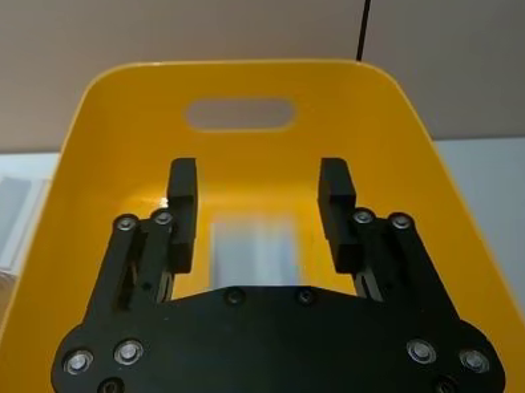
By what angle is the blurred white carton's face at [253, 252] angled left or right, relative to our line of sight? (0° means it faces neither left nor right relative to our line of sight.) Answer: 2° right
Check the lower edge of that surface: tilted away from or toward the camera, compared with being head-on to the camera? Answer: toward
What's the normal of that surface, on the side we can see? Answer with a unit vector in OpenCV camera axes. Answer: x=0.03, y=-0.62, z=-0.78
